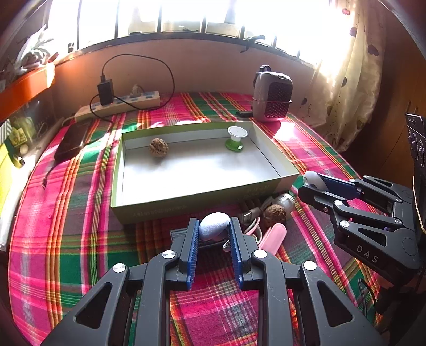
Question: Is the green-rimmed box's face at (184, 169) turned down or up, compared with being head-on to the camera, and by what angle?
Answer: 45 deg up

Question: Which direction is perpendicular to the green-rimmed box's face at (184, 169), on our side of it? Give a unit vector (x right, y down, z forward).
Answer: x=0.13, y=-0.70, z=-0.71

